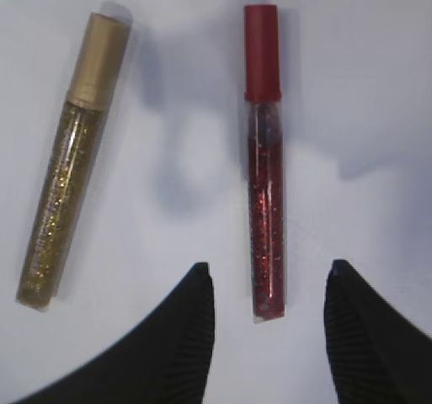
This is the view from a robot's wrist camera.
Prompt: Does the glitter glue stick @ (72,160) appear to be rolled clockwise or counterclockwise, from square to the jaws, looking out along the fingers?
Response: Clockwise.

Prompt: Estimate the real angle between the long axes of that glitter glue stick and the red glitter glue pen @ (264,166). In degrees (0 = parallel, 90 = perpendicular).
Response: 23 deg.

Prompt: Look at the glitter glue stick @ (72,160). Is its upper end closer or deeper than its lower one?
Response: Closer.

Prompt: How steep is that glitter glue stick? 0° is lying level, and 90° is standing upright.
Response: 1 deg.

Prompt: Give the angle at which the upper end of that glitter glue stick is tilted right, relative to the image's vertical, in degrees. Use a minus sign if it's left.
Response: 15

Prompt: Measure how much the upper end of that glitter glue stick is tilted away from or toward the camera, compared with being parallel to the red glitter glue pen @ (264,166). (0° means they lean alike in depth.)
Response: Toward by 11 deg.

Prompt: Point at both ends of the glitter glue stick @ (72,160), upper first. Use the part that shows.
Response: (109,17) and (32,309)

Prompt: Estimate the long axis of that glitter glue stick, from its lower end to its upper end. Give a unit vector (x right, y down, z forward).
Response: (0.33, -0.86, -0.38)

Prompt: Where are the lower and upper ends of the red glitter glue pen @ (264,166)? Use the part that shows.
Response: (267,320) and (260,5)

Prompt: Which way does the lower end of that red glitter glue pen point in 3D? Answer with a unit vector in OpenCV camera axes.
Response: (0.06, 0.94, 0.33)

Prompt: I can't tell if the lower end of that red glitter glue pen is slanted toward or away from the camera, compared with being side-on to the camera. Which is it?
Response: Away.

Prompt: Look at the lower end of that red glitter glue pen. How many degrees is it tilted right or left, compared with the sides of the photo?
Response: Right by 1 deg.

